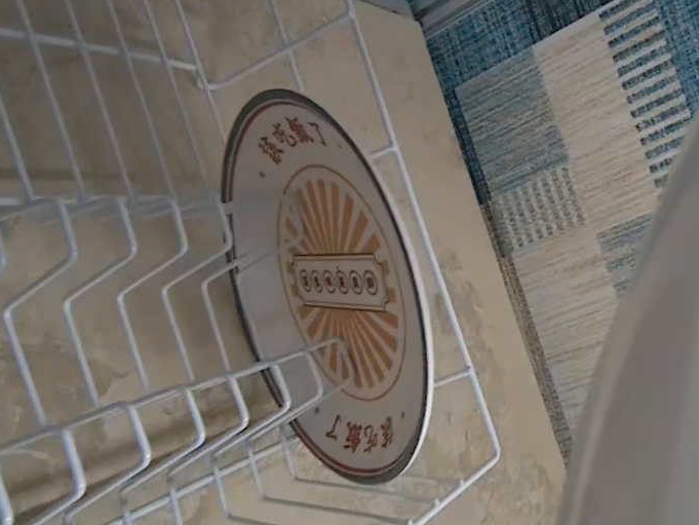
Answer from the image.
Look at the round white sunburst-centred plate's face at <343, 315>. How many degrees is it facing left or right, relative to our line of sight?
58° left

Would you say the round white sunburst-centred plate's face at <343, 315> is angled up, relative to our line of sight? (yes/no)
no

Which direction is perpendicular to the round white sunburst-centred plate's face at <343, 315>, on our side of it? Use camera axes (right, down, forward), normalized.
[-0.83, 0.15, -0.53]

